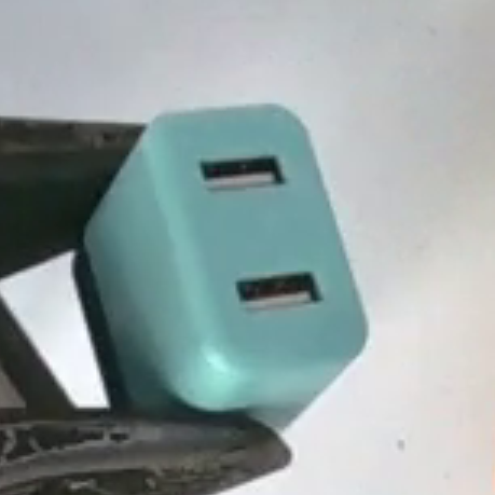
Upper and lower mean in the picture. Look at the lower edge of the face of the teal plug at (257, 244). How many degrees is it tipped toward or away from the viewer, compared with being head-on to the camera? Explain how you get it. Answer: Normal (right, down, forward): [0.33, -0.41, -0.85]
Result: Toward by 26 degrees.
